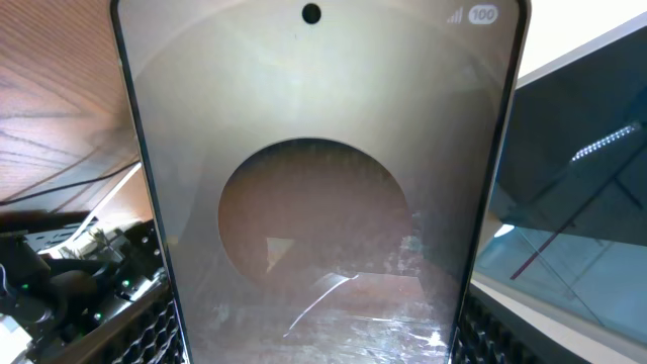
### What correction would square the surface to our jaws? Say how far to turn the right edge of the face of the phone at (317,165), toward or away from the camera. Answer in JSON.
{"turn": "away", "degrees": 2}

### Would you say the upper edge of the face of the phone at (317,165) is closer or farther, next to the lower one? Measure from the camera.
closer

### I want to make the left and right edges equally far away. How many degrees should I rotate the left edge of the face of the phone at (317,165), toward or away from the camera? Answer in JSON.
{"turn": "toward", "degrees": 4}

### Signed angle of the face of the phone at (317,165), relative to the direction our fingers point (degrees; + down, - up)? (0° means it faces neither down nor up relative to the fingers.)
-5

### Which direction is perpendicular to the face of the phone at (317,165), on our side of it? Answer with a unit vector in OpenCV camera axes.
x=-0.05, y=0.36, z=-0.93

